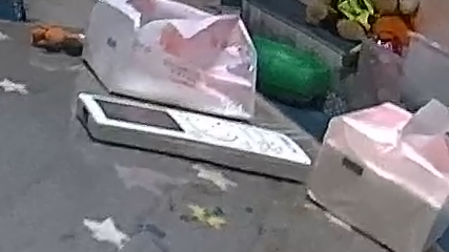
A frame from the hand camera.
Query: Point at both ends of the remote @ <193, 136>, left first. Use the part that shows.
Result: <73, 113> and <311, 162>
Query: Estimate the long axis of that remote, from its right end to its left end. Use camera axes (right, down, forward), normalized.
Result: (-0.87, -0.16, -0.46)
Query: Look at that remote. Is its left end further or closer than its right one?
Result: closer
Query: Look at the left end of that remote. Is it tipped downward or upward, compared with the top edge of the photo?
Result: up
